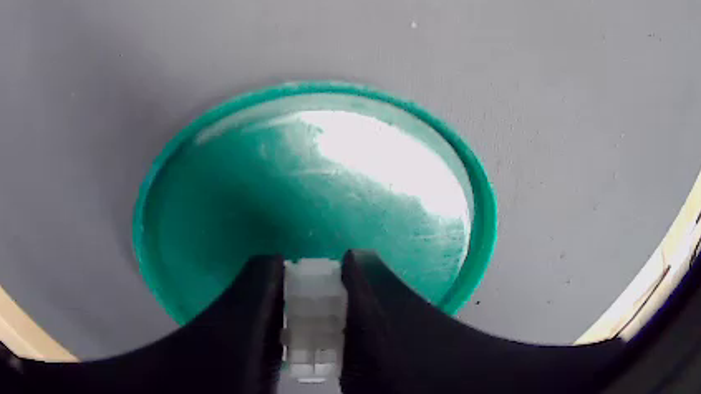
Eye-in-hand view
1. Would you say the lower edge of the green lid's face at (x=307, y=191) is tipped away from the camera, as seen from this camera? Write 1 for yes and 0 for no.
1
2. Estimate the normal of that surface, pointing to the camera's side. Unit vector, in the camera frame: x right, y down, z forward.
[0.11, 0.27, -0.96]
